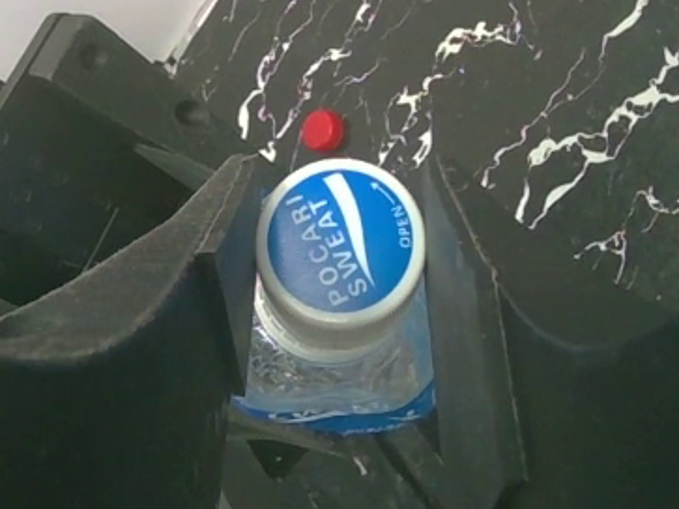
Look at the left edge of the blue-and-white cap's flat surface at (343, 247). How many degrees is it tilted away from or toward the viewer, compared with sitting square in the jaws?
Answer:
Away by 2 degrees.
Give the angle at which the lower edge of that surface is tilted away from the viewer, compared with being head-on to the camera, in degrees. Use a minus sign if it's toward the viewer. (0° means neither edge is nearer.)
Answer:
-4
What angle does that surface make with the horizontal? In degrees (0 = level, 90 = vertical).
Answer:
37 degrees.
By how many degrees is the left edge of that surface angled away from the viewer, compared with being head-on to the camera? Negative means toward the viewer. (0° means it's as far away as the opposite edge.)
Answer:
2
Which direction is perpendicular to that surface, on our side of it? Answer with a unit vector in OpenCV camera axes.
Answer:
(-0.04, -0.06, -1.00)
